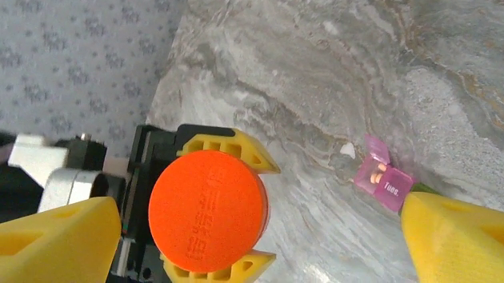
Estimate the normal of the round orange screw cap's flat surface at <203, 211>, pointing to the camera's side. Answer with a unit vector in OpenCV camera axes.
x=-0.04, y=-0.16, z=-0.99
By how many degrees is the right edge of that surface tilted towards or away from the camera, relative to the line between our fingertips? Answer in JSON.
{"direction": "towards", "degrees": 1}
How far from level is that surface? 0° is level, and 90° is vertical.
40°
